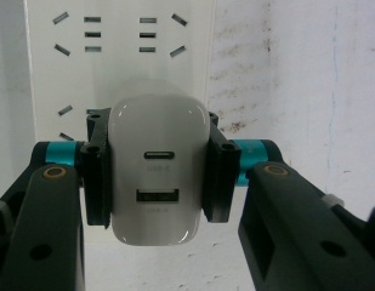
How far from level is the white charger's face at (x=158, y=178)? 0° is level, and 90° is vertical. 2°.
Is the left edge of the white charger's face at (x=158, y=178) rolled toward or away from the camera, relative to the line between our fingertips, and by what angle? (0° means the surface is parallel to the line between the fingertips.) Toward the camera by 3°.
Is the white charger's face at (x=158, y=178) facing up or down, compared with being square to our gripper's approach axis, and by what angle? Up by 3°.
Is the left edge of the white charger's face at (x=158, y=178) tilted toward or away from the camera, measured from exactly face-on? Toward the camera.
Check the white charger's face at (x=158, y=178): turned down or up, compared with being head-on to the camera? Down.
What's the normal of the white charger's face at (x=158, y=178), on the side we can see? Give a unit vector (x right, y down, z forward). (0.26, 0.26, -0.93)
